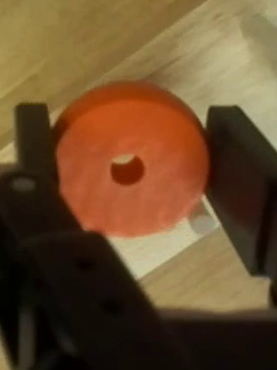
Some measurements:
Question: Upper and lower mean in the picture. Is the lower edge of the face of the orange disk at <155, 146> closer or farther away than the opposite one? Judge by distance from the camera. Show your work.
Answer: Normal (right, down, forward): [0.13, 0.37, -0.92]
Result: farther away

